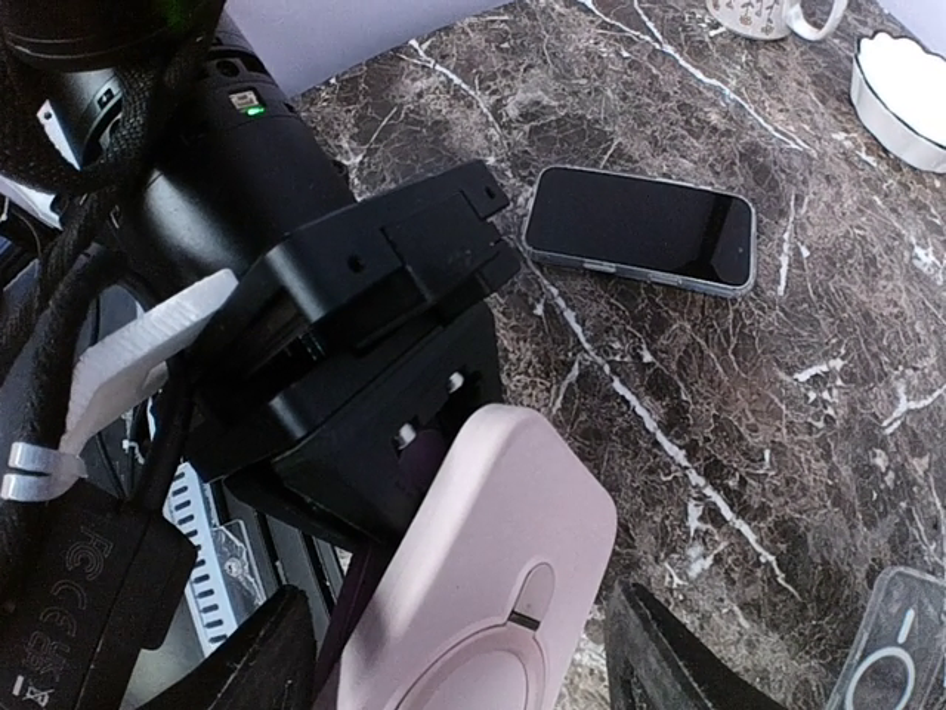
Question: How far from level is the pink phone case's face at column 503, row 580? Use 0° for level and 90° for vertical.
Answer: 58 deg

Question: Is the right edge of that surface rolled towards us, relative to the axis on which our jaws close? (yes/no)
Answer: no

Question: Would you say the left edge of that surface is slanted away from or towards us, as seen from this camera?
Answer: towards us

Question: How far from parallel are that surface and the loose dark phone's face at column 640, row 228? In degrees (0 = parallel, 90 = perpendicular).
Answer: 59 deg

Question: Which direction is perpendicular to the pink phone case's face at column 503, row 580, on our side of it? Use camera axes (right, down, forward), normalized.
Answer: (0.71, -0.01, -0.70)

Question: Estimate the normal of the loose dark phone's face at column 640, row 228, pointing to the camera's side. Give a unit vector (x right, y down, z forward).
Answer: (-0.20, -0.31, -0.93)

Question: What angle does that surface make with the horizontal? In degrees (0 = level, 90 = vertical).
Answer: 1 deg

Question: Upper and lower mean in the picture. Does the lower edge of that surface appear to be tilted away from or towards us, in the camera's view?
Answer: towards us

